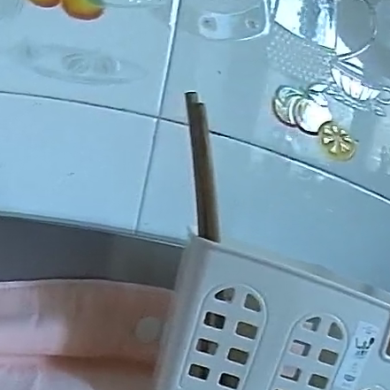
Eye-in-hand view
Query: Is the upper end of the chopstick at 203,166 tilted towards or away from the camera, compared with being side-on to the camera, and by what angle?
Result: Towards by 16°
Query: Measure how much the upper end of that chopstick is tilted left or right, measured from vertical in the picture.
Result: Left by 6°
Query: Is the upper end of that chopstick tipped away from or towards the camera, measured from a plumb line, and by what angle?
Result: Towards by 16°
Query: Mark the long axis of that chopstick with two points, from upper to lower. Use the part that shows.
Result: 193,91 and 209,241
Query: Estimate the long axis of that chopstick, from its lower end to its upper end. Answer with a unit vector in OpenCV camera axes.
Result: x=-0.06, y=-0.95, z=-0.32
